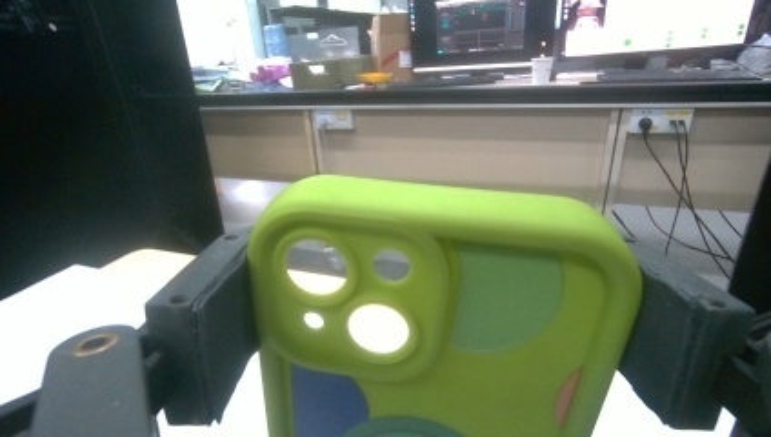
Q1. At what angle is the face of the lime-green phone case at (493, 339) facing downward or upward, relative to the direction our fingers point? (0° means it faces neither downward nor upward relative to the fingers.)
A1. down by 1 degree

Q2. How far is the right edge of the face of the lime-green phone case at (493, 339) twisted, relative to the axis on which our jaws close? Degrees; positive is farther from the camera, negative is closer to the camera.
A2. -7

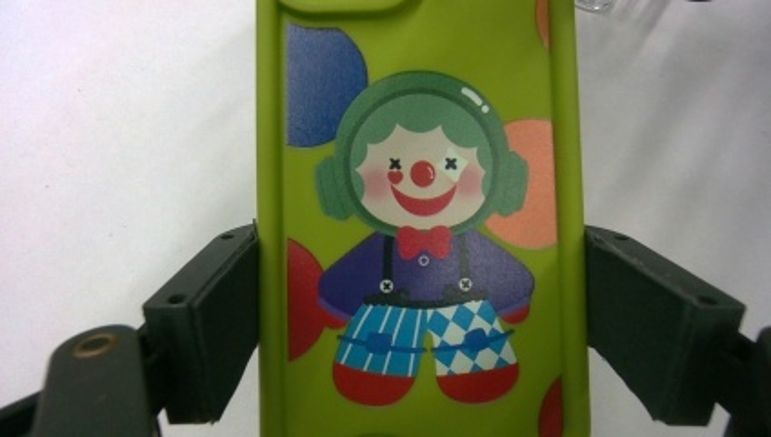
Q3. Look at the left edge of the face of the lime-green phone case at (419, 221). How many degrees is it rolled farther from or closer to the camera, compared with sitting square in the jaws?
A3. 0 degrees

